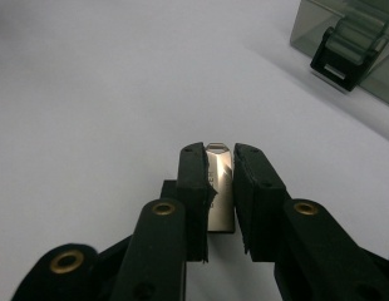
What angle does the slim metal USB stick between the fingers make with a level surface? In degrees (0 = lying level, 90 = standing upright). 7 degrees
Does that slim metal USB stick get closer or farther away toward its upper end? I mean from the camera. Farther away
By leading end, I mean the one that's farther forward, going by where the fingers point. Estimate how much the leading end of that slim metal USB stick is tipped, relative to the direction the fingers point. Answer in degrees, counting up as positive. 48
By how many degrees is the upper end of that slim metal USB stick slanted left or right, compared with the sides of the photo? Left by 1 degree
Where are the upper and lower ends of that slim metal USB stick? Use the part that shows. <220, 143> and <222, 232>
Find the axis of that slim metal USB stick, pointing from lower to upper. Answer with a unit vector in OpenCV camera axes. x=0.02, y=-0.90, z=0.43
